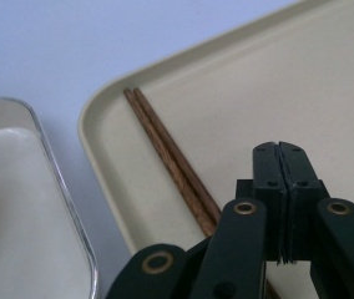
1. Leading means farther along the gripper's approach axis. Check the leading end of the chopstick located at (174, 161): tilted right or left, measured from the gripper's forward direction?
left
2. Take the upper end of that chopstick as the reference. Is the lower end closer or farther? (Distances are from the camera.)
closer
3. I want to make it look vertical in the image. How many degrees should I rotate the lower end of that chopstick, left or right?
turn it left by 32°
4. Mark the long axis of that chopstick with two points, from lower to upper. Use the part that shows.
(217, 230) and (128, 87)
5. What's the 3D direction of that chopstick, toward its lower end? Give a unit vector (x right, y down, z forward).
(0.42, 0.67, -0.61)
